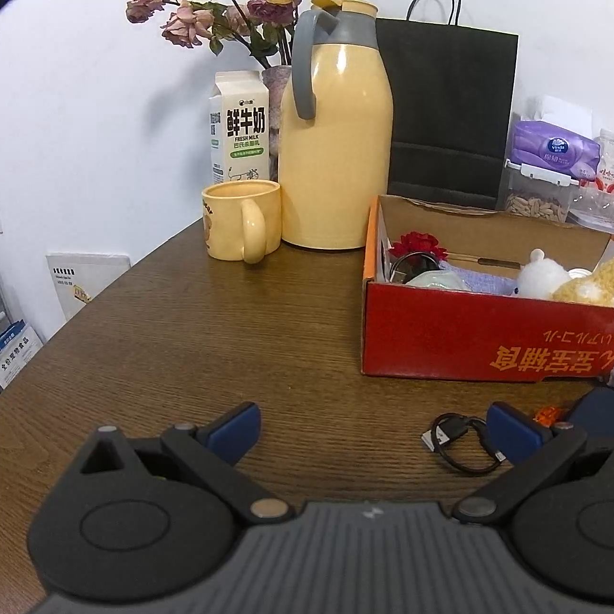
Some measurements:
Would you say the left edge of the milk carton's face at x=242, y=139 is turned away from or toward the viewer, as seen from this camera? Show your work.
Normal (right, down, forward): [0.48, 0.43, -0.77]
Result: toward
